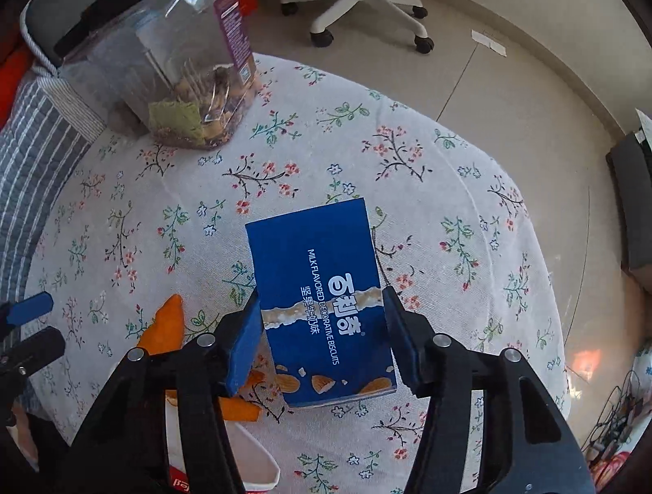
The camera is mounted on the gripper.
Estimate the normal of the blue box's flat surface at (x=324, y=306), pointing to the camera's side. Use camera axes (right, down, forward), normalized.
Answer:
[-0.04, -0.04, -1.00]
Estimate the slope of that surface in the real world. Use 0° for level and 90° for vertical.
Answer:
10°.
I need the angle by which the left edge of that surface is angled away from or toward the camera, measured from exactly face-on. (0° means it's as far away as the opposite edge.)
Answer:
2° away from the camera.
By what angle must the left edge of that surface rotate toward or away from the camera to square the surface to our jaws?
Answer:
Turn it 2° toward the camera.
